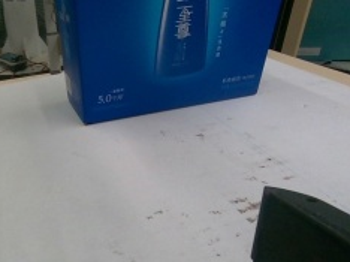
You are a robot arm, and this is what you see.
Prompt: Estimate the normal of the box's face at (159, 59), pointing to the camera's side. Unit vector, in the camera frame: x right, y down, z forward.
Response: (0.45, 0.41, -0.79)

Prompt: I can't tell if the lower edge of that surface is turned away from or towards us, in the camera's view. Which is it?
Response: away

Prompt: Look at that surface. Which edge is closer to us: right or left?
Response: left

